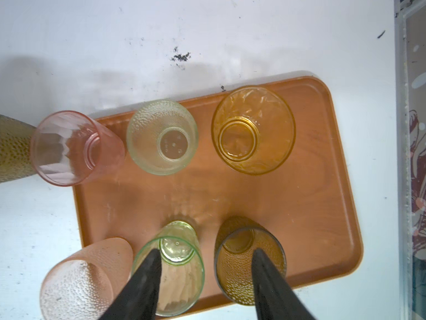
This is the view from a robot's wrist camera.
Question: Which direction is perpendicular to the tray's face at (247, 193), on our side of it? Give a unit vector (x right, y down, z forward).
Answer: (0.05, 0.00, -1.00)

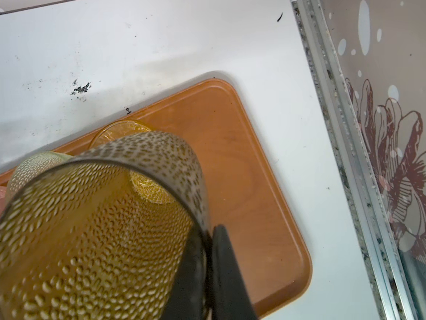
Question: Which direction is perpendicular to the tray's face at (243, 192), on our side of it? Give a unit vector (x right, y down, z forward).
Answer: (-0.02, 0.00, -1.00)

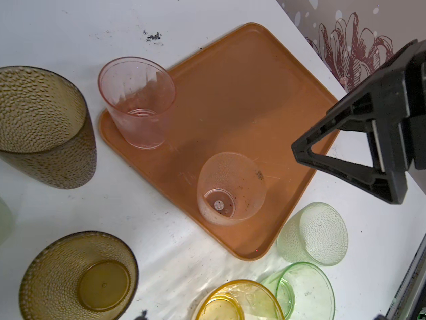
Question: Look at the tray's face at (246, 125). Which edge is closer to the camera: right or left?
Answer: the left edge

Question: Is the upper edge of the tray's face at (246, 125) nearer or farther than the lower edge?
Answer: farther

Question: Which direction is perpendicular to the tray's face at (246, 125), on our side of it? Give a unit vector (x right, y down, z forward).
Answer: (0.21, -0.47, -0.86)

